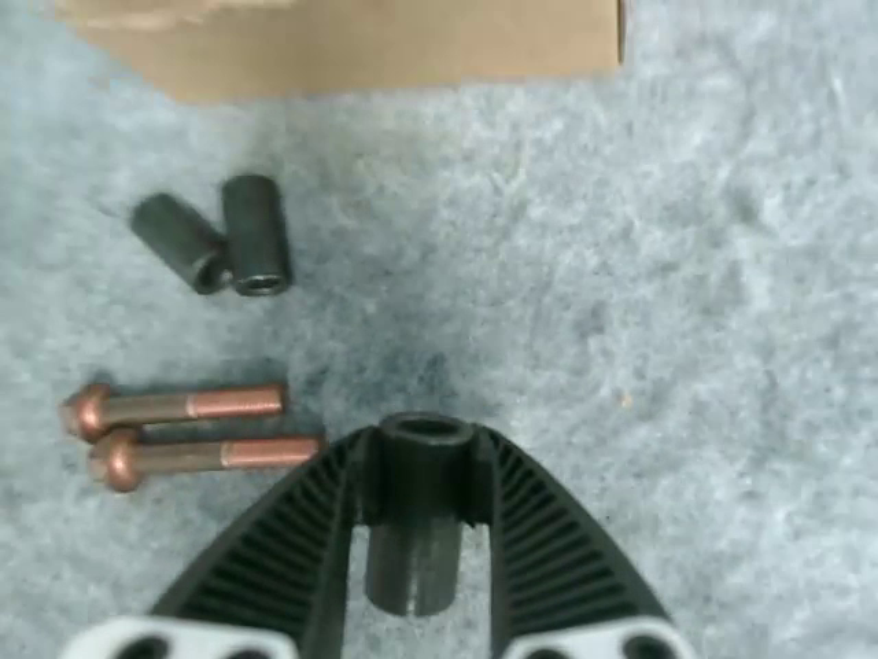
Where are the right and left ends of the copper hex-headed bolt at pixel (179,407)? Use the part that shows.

(283,399) and (61,416)

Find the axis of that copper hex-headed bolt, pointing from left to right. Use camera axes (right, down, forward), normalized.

x=0.97, y=-0.09, z=-0.23

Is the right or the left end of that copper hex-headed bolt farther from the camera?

The left end

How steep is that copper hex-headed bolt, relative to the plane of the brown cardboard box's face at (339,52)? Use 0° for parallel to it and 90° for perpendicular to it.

8 degrees

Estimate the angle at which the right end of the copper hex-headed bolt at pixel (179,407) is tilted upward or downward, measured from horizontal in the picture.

Upward by 4 degrees

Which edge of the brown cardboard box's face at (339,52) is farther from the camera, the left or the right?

The left edge

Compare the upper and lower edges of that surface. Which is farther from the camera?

The lower edge

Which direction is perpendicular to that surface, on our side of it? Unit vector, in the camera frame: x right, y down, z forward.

x=-0.07, y=0.99, z=-0.08

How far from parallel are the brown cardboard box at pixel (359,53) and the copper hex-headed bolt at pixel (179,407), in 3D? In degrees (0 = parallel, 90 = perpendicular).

9 degrees

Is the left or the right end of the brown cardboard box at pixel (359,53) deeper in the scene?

The left end

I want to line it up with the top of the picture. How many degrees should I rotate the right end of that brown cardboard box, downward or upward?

Turn it downward by 1 degree

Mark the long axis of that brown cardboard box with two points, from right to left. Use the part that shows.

(621,50) and (70,58)

